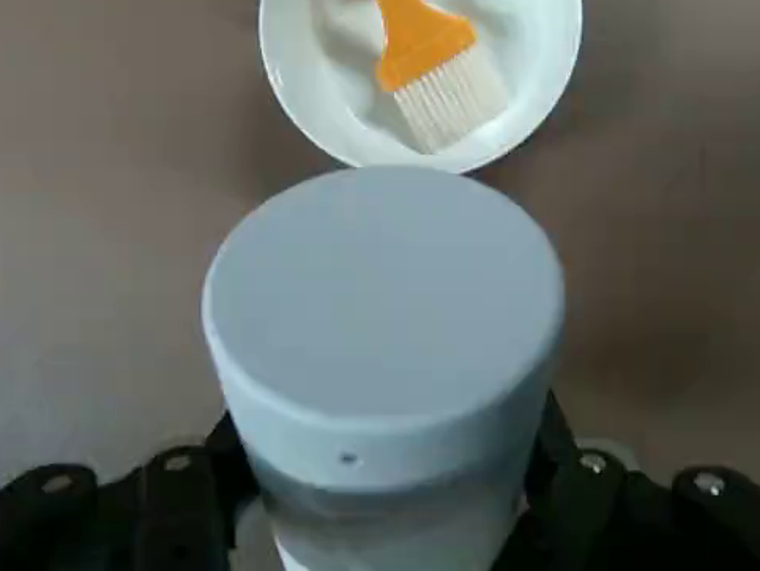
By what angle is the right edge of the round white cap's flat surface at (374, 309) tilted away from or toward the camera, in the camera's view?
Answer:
4° toward
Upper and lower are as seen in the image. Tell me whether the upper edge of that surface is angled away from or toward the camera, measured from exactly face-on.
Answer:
away
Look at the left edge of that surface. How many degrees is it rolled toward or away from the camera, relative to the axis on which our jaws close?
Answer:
2° toward
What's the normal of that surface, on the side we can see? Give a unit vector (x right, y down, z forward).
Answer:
(-0.05, -0.61, -0.79)
